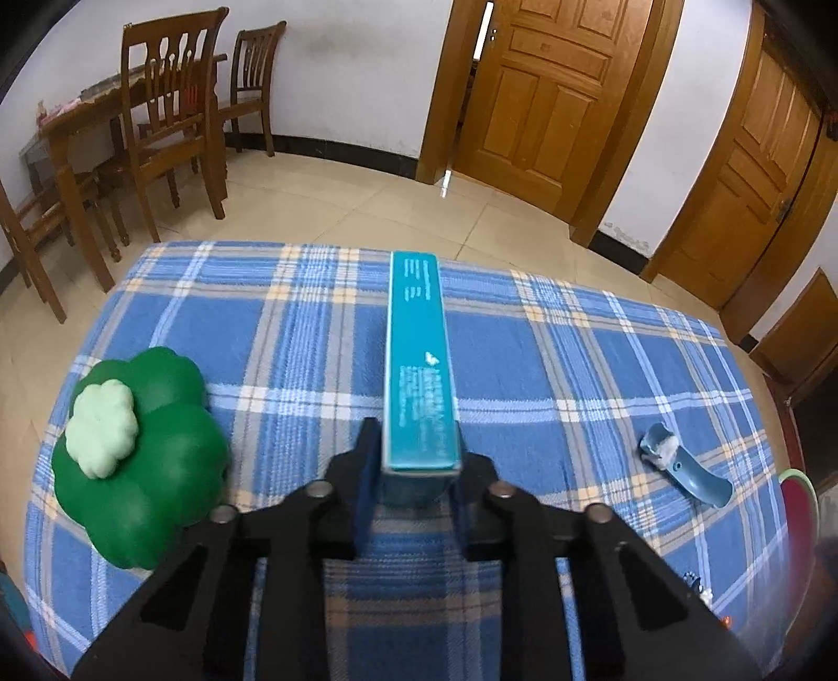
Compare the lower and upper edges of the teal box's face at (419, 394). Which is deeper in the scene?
the upper edge
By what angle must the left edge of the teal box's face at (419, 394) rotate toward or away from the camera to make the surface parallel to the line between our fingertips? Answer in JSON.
{"turn": "away", "degrees": 4}
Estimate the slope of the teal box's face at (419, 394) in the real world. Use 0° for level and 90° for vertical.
4 degrees
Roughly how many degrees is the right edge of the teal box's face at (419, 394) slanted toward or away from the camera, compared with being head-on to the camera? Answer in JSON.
{"direction": "away", "degrees": 7}
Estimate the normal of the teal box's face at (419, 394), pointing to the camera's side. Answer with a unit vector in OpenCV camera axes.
(0.10, -0.60, -0.79)
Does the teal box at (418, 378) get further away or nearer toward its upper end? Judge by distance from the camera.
further away
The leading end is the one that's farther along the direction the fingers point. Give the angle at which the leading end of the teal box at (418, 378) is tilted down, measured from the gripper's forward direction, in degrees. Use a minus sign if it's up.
-38
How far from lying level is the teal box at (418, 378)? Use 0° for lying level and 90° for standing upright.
2 degrees
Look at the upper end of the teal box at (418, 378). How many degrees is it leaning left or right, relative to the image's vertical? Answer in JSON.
{"direction": "left", "degrees": 1}
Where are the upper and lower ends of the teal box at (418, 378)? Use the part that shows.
(415, 251) and (420, 505)
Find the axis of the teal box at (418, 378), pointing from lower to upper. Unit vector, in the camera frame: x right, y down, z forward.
(-0.02, -0.79, 0.61)
